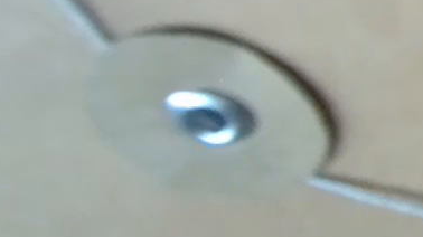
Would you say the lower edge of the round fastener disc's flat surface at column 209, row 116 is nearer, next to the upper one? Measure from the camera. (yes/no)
No.
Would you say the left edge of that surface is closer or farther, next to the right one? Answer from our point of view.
Farther.
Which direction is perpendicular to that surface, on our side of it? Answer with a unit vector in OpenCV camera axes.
(-0.54, 0.66, -0.51)
